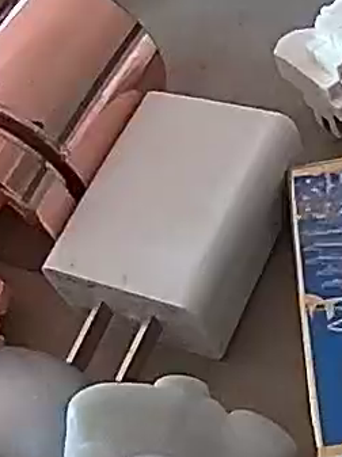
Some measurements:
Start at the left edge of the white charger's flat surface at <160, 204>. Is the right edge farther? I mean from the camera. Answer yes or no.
no
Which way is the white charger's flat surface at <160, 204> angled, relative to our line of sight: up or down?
up
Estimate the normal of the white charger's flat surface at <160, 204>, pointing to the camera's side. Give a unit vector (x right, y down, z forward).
(-0.28, -0.55, -0.79)
